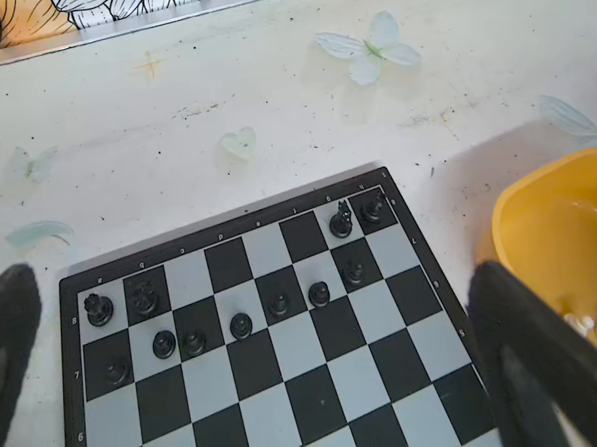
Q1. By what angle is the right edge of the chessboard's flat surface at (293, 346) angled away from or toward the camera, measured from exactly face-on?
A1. 5 deg away

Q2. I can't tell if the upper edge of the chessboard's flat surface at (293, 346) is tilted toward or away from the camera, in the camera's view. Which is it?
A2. away

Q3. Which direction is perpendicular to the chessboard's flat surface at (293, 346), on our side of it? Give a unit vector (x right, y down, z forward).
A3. x=0.09, y=-0.36, z=-0.93

